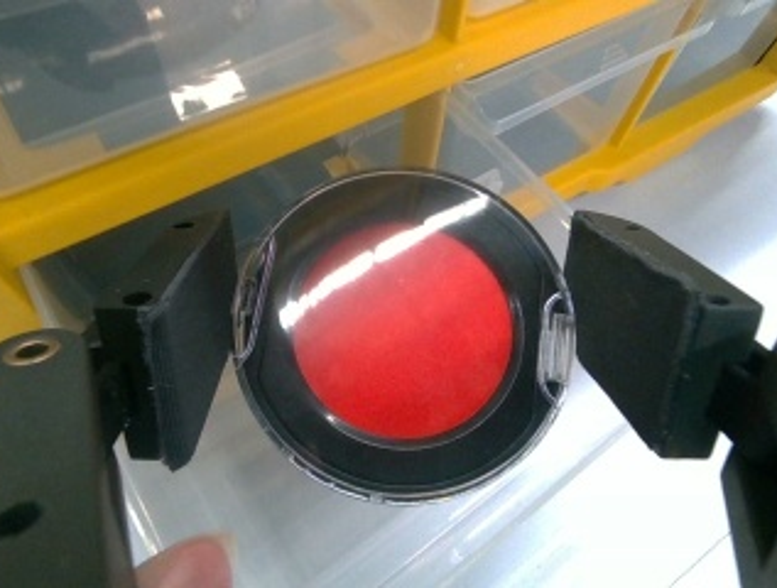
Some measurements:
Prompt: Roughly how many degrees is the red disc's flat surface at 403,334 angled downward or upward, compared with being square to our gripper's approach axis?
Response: 29° up

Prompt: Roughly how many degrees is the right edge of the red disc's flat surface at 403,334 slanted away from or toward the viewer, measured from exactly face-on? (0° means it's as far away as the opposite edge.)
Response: 4° away

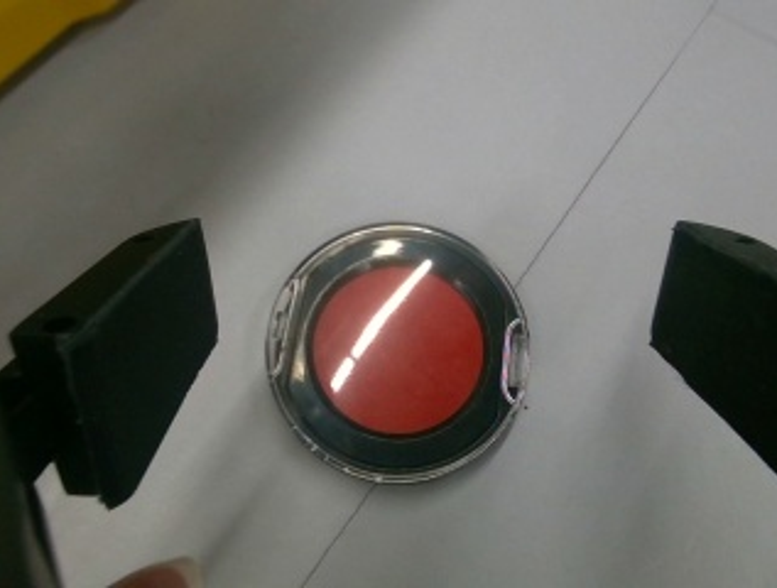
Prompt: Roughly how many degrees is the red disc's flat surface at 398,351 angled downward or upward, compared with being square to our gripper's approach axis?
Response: 35° up

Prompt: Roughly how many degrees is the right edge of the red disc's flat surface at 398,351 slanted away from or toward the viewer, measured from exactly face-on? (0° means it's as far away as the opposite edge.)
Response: 1° away

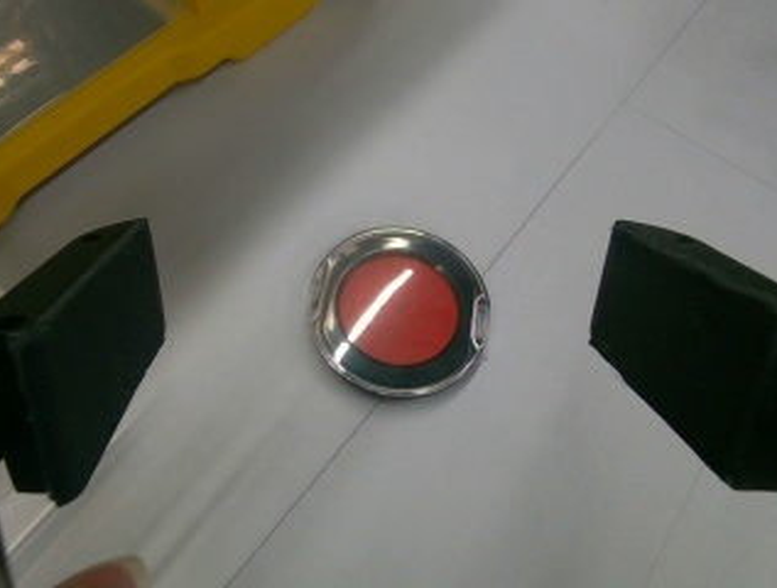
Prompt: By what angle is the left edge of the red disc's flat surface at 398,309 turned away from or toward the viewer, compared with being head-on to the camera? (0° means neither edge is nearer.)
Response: 9° toward

